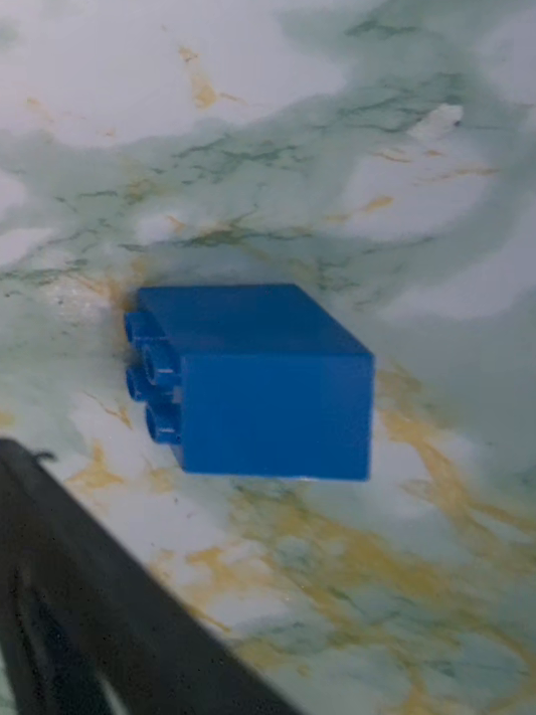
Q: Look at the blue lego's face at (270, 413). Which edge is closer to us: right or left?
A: Left
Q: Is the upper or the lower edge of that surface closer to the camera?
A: Upper
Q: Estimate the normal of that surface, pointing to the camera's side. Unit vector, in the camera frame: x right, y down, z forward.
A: x=0.36, y=0.49, z=-0.80
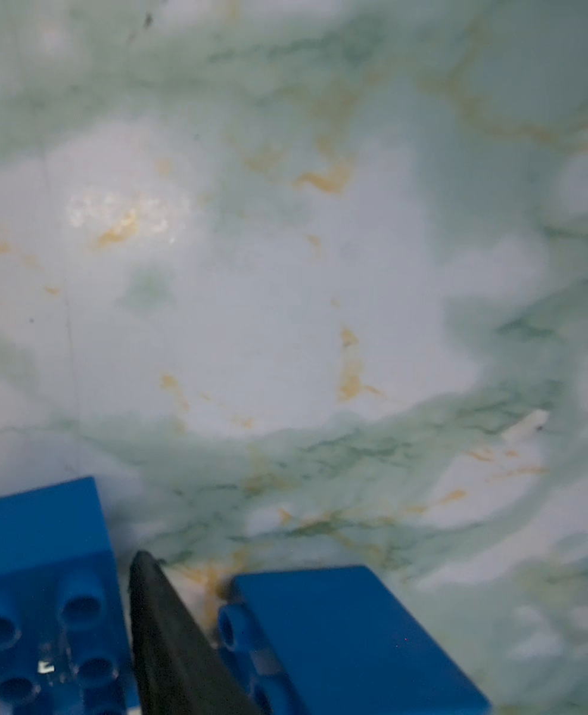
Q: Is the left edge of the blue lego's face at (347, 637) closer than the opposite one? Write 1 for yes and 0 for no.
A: 1
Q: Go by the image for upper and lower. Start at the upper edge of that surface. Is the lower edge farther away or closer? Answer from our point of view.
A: Closer
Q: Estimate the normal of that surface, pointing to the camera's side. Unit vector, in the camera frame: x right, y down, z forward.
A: x=0.22, y=-0.91, z=-0.35
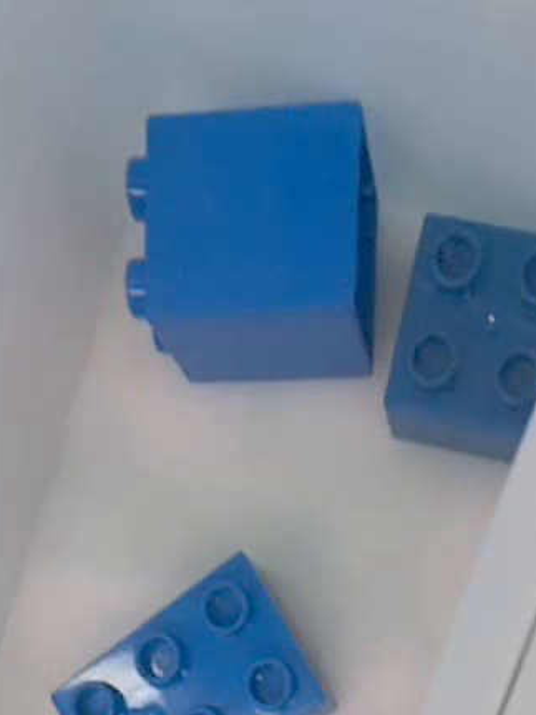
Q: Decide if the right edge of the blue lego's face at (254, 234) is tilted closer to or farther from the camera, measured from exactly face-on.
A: Closer
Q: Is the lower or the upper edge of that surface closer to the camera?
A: Lower
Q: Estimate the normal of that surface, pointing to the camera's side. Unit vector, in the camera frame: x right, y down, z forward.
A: x=-0.17, y=-0.34, z=-0.92
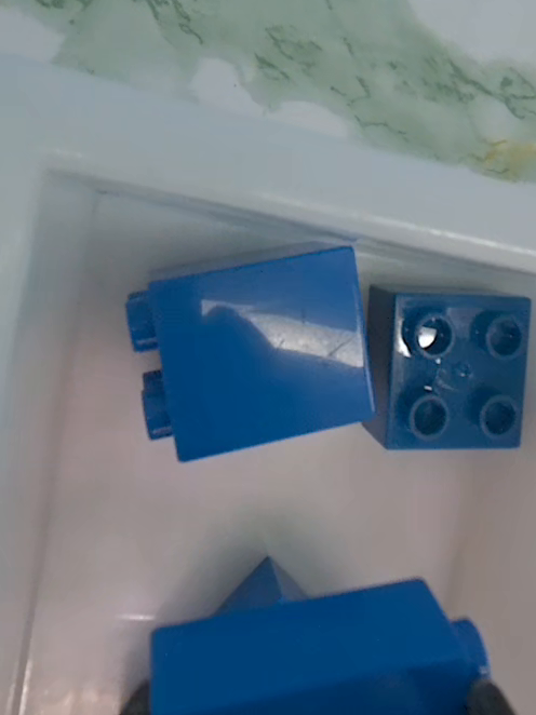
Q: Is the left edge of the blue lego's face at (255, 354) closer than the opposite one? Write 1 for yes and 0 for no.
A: 1
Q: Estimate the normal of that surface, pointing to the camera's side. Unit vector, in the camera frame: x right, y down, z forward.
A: x=0.17, y=0.16, z=-0.97
